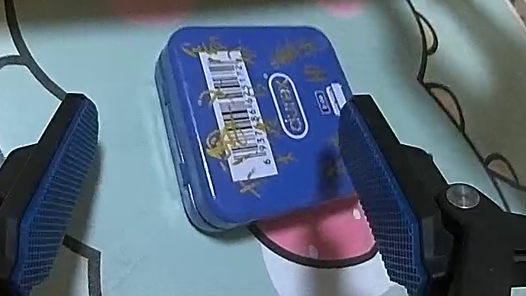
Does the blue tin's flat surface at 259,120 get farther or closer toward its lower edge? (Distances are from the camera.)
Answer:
closer
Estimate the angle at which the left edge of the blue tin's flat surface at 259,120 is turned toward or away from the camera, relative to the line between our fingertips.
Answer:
20° toward the camera
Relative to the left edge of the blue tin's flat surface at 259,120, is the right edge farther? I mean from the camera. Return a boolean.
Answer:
true
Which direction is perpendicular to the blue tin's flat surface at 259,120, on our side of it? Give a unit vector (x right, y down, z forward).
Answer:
(0.44, -0.33, -0.83)
